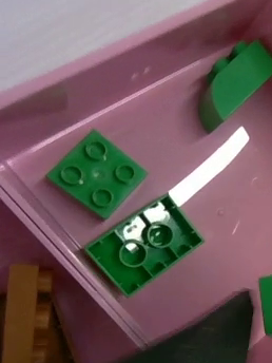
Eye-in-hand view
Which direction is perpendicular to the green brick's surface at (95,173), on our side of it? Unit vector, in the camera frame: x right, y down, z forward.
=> [0.09, -0.11, -0.99]
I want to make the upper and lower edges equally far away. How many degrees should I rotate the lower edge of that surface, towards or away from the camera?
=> turn it 7 deg away from the camera
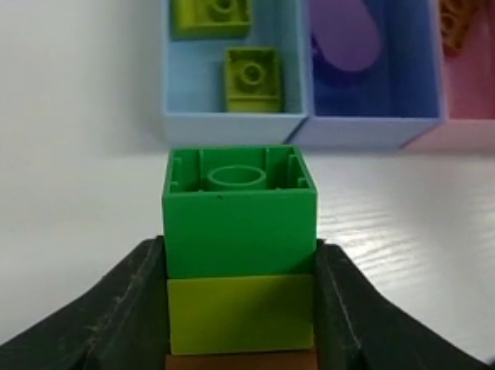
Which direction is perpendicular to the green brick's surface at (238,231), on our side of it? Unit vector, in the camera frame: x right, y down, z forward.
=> [0.04, 0.33, -0.94]
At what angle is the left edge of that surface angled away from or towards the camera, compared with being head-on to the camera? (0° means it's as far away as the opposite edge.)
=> 2 deg towards the camera
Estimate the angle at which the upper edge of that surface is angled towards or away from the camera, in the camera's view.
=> 23 deg towards the camera
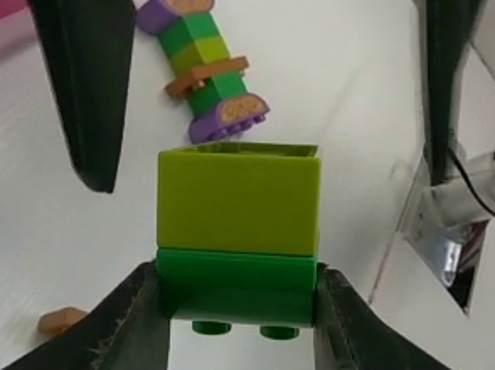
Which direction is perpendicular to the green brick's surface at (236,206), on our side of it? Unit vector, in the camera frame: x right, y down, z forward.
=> [-0.16, 0.16, -0.97]
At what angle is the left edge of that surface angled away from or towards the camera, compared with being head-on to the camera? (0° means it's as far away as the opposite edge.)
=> 10 deg away from the camera
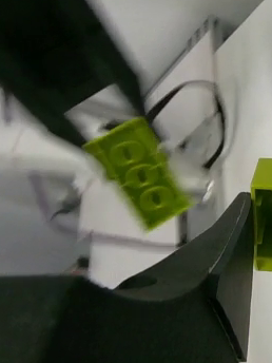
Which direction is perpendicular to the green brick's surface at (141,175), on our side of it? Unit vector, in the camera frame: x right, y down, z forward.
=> [-0.08, 0.10, -0.99]
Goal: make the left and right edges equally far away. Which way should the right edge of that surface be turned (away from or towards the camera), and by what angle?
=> turn it 4 deg away from the camera
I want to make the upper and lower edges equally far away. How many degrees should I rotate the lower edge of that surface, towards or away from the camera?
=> turn it 5 deg towards the camera
